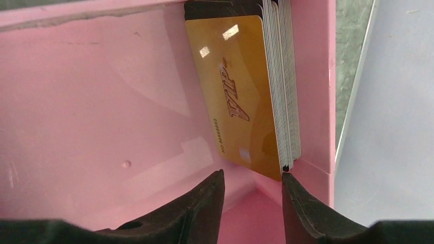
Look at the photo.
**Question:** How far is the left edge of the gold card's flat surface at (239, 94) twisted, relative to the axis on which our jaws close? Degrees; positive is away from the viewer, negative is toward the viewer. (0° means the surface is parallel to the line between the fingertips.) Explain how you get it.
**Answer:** Normal (right, down, forward): x=-0.74, y=0.43, z=-0.51
Line between the fingertips: x=0.98, y=-0.01, z=-0.17
Result: 40

